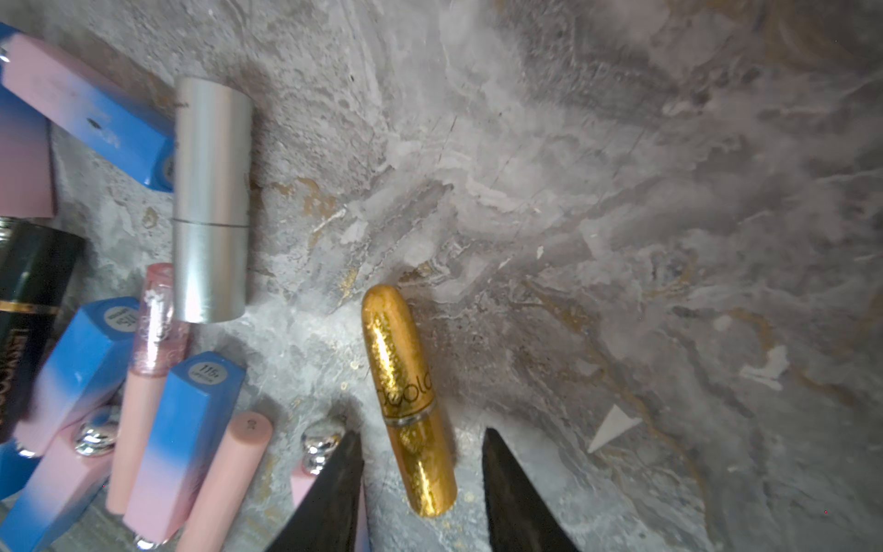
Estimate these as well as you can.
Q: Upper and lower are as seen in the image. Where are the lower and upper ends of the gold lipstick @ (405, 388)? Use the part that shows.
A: (439, 515) and (377, 285)
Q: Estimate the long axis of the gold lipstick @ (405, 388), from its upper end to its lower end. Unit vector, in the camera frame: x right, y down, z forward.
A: x=0.26, y=0.96, z=0.10
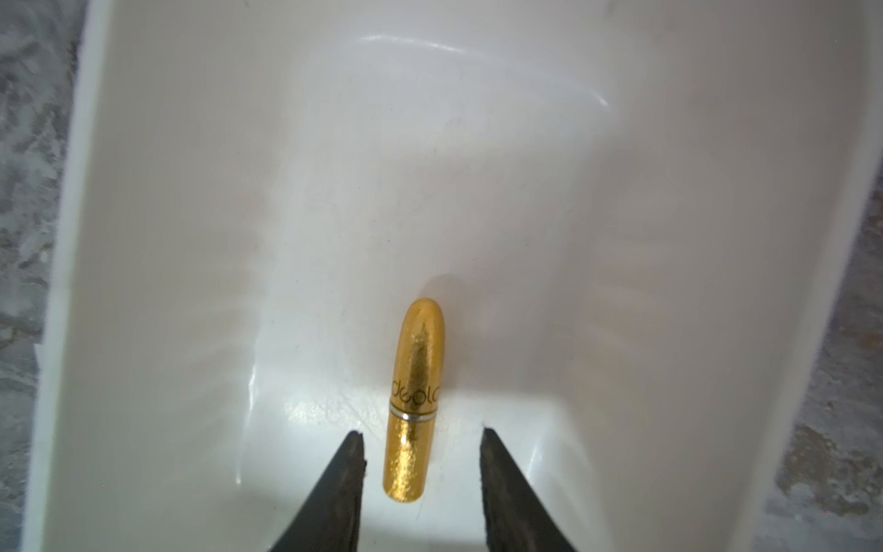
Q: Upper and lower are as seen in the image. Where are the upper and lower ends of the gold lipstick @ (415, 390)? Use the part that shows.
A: (425, 298) and (403, 502)
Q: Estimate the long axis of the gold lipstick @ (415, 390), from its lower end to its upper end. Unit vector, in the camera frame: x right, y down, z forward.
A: x=0.11, y=-0.99, z=-0.03
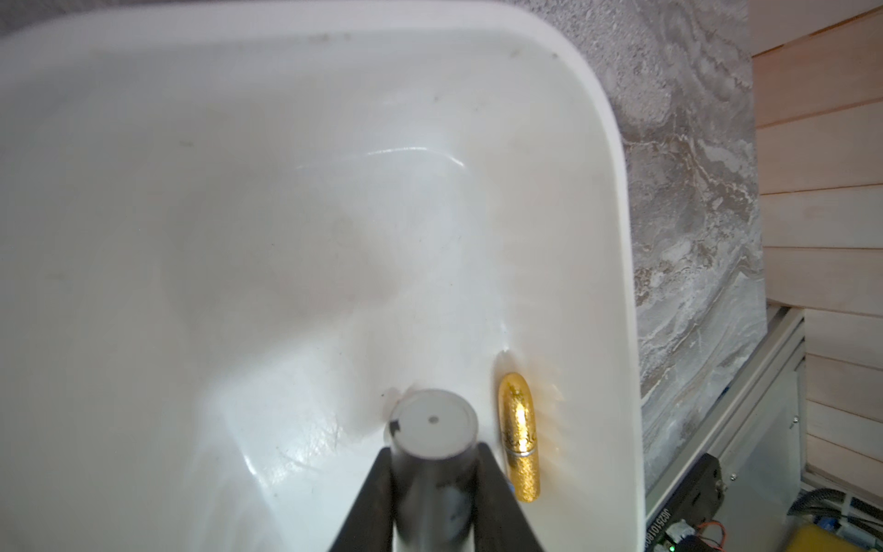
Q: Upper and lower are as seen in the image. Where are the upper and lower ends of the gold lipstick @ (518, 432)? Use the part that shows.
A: (510, 372) and (527, 502)
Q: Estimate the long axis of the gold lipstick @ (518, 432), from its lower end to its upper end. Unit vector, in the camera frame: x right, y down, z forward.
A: x=-0.19, y=-0.95, z=-0.25
